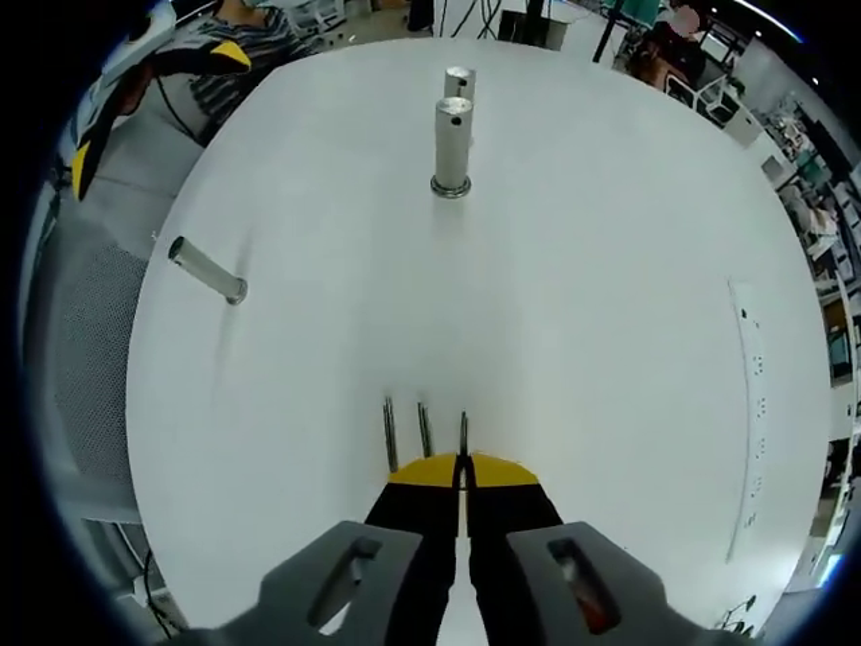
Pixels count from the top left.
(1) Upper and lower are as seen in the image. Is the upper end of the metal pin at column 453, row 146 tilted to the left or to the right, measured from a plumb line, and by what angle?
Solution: 0 degrees.
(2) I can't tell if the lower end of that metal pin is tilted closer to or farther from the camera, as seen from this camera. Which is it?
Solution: Farther.
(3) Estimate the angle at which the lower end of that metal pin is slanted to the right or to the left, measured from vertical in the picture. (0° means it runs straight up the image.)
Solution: Left by 3 degrees.
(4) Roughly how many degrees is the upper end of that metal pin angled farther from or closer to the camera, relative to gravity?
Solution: 0 degrees.
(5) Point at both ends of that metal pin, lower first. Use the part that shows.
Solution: column 450, row 196 and column 456, row 97
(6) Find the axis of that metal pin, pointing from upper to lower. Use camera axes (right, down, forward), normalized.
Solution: x=0.03, y=0.29, z=0.96
